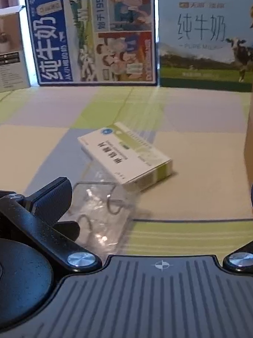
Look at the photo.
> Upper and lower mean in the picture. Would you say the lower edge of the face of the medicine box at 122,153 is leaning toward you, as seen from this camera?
yes
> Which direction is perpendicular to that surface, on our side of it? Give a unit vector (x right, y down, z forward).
[-0.10, -0.76, -0.64]
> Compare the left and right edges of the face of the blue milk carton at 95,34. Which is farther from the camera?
left
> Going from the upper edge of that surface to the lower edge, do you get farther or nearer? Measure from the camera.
farther
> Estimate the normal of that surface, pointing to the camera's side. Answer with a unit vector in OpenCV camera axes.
[-0.16, 0.66, -0.74]
